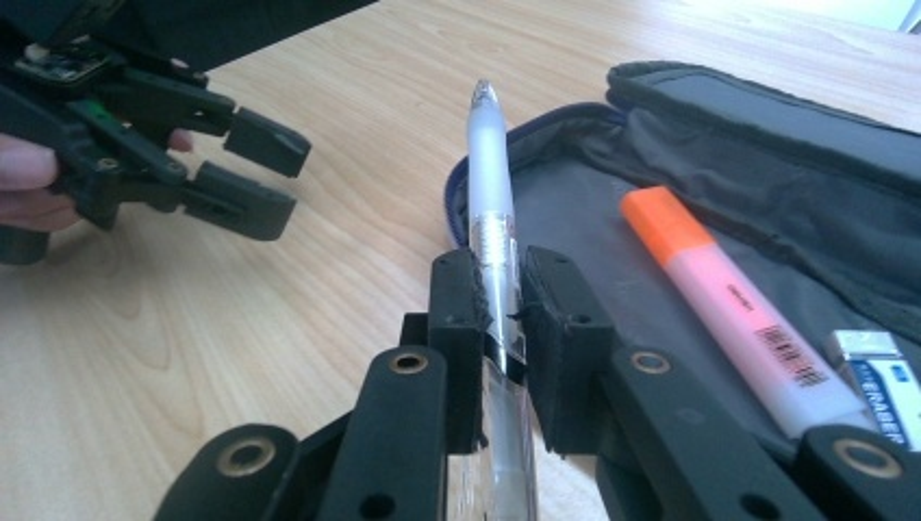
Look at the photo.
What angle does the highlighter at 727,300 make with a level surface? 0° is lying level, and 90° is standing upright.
1 deg

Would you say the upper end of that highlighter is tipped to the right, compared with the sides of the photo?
no

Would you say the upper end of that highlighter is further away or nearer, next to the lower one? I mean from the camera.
further away

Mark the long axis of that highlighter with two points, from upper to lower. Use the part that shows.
640,185 and 835,442

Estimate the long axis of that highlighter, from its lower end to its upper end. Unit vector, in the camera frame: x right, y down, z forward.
(-0.24, -0.73, 0.64)

